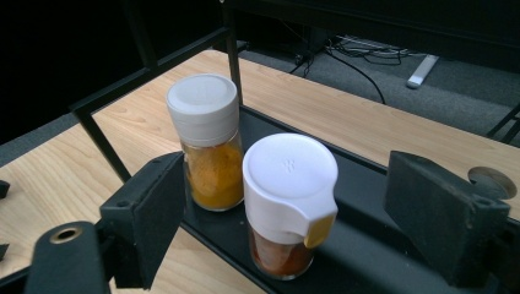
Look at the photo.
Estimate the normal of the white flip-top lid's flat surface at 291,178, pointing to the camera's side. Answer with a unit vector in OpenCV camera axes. [-0.01, -0.71, -0.71]
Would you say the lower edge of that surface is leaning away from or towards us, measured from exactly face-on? Towards us.
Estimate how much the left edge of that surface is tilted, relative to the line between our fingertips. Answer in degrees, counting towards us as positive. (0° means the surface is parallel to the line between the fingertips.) -1
